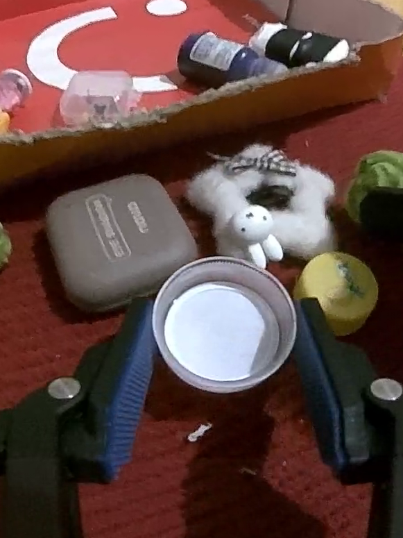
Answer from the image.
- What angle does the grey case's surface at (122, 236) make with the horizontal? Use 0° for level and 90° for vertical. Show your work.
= Normal (right, down, forward): [0.09, -0.54, -0.84]
Up: [0.07, -0.54, -0.84]
Result: 1°.
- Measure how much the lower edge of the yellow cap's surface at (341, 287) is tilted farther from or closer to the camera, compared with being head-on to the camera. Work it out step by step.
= Normal (right, down, forward): [0.06, -0.53, -0.85]
Result: 32° closer.
